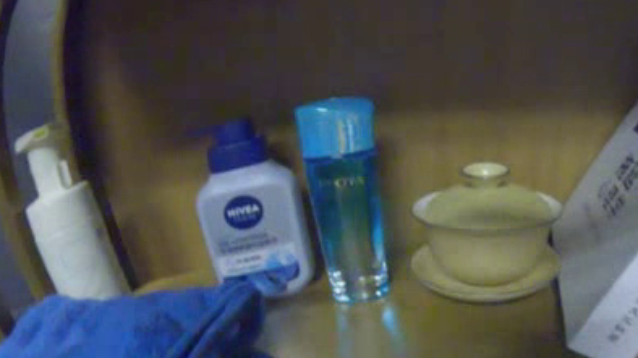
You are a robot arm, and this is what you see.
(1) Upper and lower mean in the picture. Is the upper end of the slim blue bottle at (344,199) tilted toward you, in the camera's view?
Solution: Yes
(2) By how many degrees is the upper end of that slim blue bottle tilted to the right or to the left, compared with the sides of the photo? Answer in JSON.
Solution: {"direction": "left", "degrees": 9}
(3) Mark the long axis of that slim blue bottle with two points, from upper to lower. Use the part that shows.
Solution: (330,98) and (364,301)
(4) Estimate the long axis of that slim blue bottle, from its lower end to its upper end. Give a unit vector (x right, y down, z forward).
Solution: [-0.18, -0.92, -0.35]
